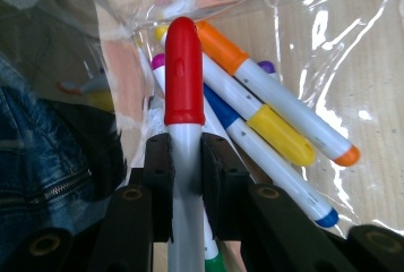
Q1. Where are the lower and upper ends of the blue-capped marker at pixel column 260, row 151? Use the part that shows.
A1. column 333, row 225 and column 200, row 90

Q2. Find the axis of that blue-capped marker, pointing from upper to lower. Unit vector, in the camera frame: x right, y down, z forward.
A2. (0.69, 0.73, -0.03)

